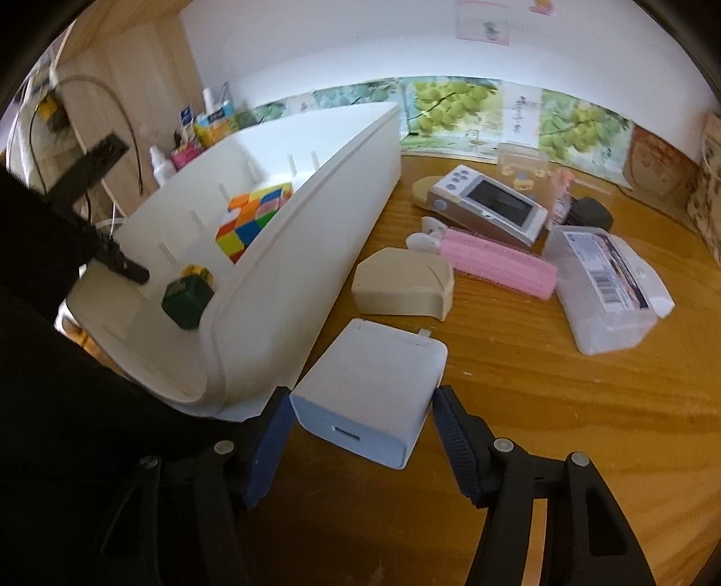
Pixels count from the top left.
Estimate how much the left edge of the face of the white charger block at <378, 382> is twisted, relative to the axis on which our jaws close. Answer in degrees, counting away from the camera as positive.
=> 1
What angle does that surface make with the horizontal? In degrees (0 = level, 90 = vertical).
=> 11 degrees
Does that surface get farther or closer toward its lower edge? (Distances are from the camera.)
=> closer
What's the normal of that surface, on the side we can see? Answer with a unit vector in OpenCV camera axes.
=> x=-0.03, y=-0.74, z=-0.67
